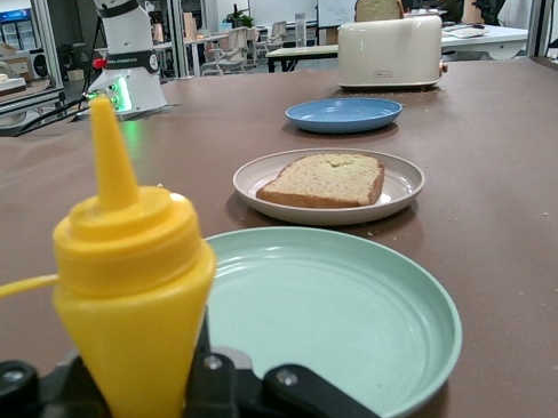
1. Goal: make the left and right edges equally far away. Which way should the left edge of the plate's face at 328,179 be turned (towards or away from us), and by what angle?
turn it 3 degrees towards us
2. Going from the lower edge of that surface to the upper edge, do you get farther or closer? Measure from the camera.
farther
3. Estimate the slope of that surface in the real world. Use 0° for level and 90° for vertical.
1 degree
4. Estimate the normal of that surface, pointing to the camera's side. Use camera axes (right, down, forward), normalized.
(-0.05, -0.92, -0.40)
